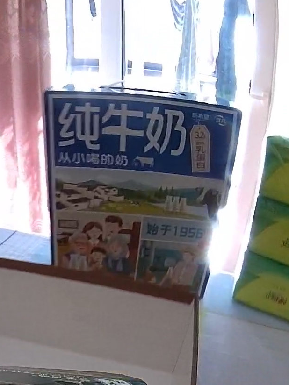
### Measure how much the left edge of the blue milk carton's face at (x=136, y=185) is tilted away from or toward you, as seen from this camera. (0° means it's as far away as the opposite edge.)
Toward by 4°.

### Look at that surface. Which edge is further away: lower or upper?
Lower.

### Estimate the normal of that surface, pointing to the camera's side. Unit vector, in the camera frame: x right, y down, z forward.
[0.08, 0.37, -0.93]

